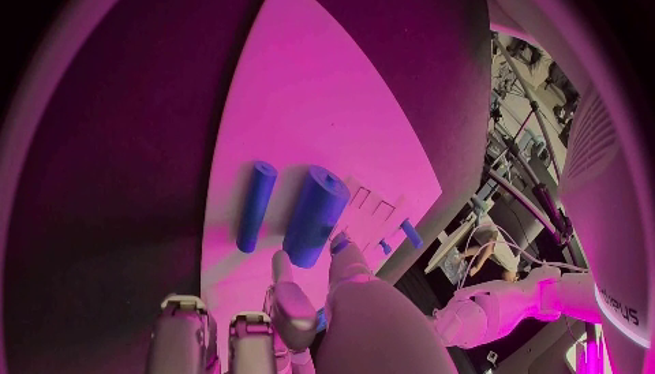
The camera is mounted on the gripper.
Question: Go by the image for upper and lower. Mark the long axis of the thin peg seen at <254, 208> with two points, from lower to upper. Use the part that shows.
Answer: <242, 251> and <268, 164>

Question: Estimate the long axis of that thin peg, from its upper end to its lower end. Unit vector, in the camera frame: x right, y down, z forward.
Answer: (-0.52, 0.80, 0.28)

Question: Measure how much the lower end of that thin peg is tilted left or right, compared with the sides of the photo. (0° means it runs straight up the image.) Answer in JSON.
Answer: {"direction": "left", "degrees": 17}

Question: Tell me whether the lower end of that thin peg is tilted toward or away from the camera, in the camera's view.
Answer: Away.

